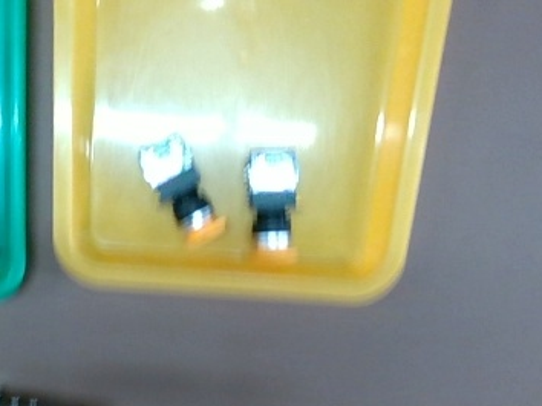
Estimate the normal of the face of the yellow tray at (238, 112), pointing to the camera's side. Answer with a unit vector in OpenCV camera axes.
[0.14, 0.04, -0.99]
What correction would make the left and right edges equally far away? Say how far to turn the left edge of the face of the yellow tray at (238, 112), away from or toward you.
Turn it away from me by 5 degrees
